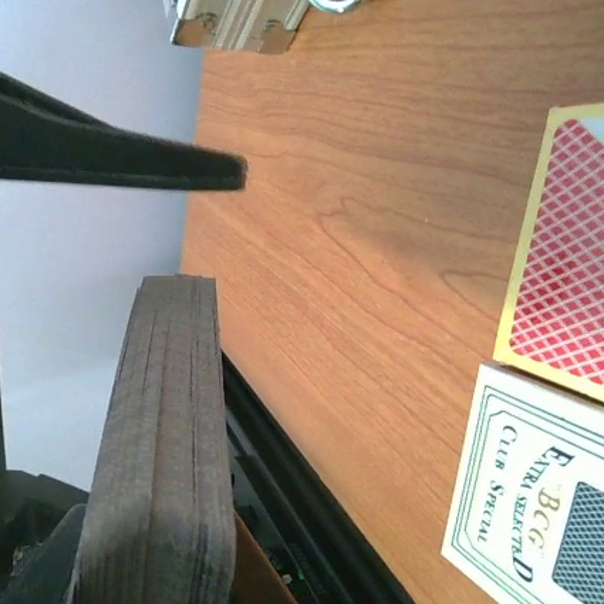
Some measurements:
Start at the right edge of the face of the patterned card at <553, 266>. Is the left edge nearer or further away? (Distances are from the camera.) further away
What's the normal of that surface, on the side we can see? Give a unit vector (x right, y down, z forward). [-0.85, 0.03, -0.52]
